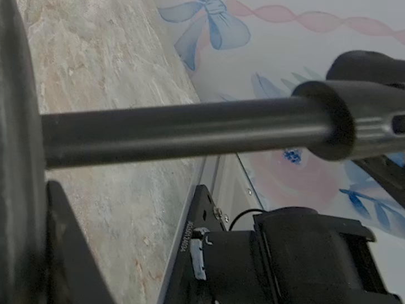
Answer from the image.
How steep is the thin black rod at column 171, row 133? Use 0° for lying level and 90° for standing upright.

38 degrees.

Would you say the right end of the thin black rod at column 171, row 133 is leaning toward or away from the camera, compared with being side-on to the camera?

Away from the camera.

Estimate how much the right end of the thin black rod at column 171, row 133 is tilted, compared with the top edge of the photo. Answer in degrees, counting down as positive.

-4

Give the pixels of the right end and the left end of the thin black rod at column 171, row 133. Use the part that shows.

column 332, row 122 and column 43, row 143

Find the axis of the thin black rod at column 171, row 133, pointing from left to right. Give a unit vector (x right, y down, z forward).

[0.83, -0.14, 0.54]

